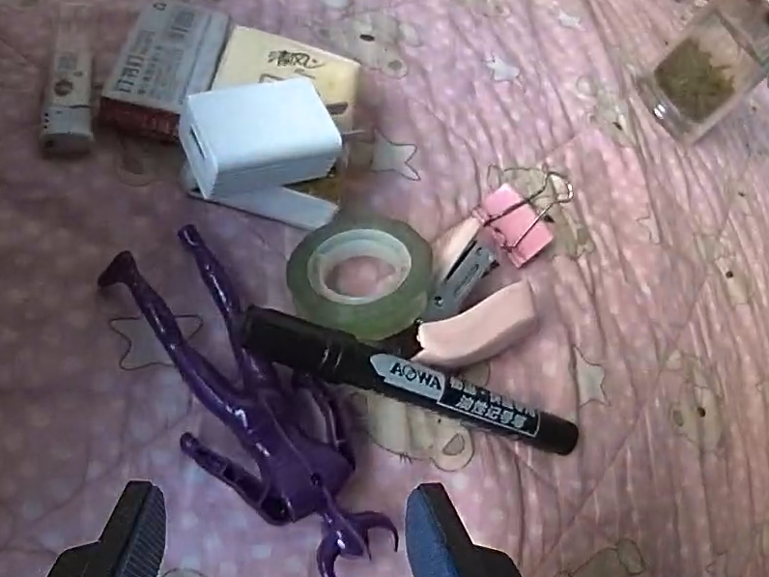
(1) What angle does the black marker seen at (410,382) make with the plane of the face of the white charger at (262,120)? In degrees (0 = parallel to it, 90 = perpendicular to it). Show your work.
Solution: Ends: left (242,322); right (577,442)
Axis, right to left (right, down, forward): (-0.86, -0.35, -0.36)
Other normal: (0.39, -0.34, -0.85)
Result: 5 deg
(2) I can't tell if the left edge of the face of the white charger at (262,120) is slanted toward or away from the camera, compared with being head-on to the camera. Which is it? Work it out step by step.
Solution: Normal (right, down, forward): (0.39, -0.34, -0.85)
Result: toward the camera
